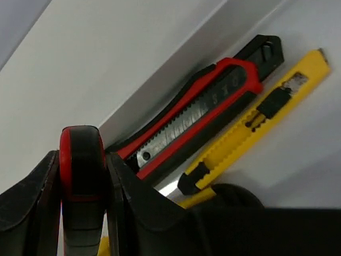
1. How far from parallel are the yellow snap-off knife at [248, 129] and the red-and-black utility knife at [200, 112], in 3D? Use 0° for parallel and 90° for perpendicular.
5 deg
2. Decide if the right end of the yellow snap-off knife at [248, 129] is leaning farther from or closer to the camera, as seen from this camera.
Closer
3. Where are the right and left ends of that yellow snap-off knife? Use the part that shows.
[328, 56] and [181, 191]
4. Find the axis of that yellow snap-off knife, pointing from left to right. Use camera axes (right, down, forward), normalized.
[0.64, -0.71, -0.30]
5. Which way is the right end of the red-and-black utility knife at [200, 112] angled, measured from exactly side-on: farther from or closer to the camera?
Closer
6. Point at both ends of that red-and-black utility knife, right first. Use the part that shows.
[280, 39] and [130, 175]
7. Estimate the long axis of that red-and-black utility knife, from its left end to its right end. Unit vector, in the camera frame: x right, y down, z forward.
[0.68, -0.65, -0.35]
